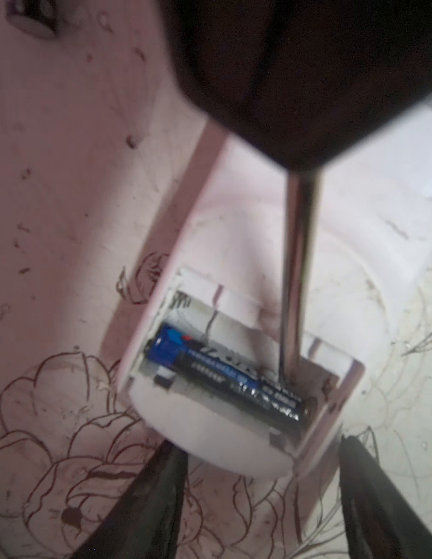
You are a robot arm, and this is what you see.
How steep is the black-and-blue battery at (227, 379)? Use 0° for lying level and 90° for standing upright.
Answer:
2°
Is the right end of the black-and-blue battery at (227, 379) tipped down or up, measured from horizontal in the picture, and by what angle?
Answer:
30° down
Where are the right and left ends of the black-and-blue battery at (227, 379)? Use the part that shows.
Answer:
(304, 423) and (152, 336)
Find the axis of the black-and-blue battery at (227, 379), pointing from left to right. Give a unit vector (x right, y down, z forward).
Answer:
(0.87, 0.49, -0.04)
